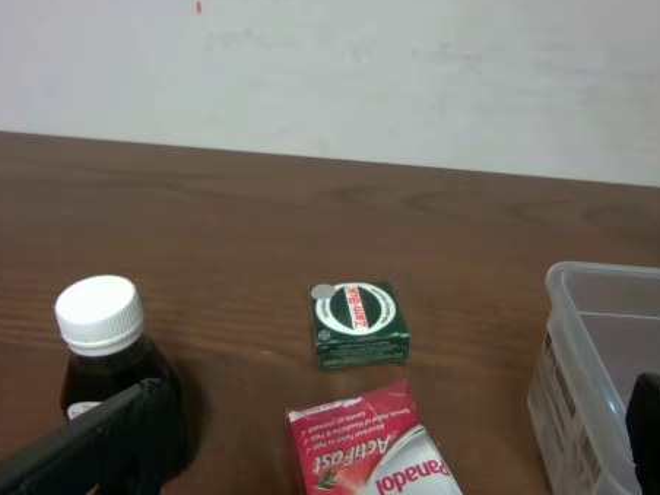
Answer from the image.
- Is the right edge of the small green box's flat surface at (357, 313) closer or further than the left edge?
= Further
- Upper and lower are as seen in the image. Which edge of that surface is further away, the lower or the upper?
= The upper edge
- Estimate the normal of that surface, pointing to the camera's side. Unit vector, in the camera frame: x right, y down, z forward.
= (0.08, -0.76, -0.65)
